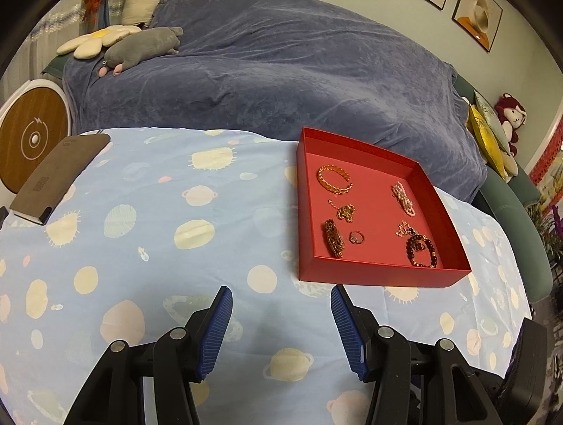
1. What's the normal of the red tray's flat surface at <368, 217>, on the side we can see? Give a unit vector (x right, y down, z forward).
(0.17, -0.64, -0.74)
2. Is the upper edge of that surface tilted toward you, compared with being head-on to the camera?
no
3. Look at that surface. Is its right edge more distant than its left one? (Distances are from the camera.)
yes
